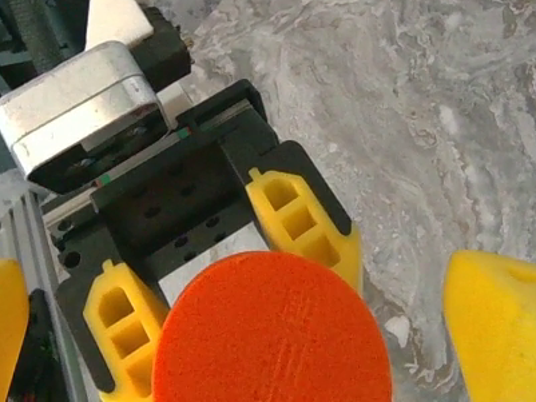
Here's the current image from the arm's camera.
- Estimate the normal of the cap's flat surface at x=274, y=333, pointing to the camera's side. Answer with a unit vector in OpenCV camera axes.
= [0.11, -0.19, -0.98]
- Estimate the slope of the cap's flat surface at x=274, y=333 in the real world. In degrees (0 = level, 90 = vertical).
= 43 degrees
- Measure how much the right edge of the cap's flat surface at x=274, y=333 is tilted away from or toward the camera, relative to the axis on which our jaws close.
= 3 degrees away from the camera
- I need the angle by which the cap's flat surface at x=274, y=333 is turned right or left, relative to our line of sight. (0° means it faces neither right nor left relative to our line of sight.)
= 7 degrees right
